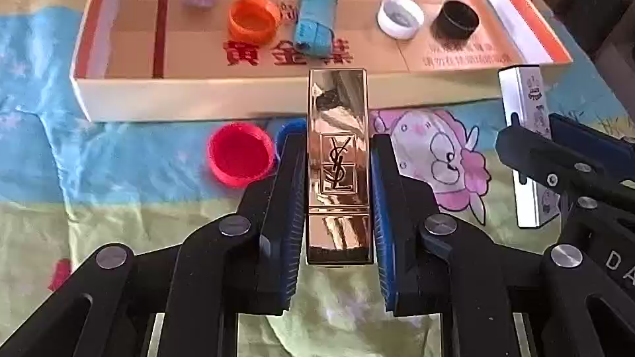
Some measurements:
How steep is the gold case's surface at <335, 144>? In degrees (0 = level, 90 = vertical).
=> 15°.
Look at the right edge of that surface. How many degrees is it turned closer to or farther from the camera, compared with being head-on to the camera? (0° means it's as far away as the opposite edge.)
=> 0°.
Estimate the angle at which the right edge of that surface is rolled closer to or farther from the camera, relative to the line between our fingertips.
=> 0°.
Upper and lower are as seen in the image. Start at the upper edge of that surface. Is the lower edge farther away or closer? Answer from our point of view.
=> Closer.
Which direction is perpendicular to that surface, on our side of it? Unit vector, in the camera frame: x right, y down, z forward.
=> (-0.04, -0.31, -0.95)
